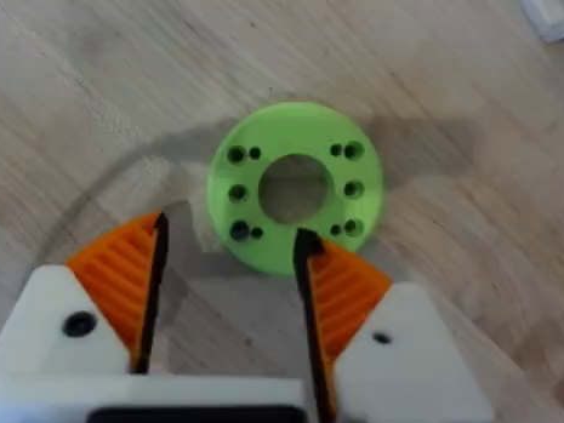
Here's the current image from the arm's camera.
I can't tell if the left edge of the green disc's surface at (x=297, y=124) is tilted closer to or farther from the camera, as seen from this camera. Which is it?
Closer
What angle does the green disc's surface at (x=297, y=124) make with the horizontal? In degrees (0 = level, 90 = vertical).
1 deg
